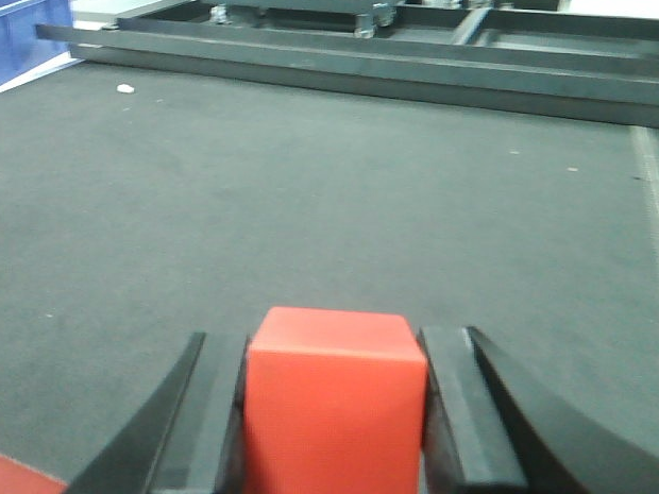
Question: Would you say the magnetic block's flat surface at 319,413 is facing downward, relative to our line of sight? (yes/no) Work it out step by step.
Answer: Normal (right, down, forward): [0.03, 0.15, -0.99]
Result: yes

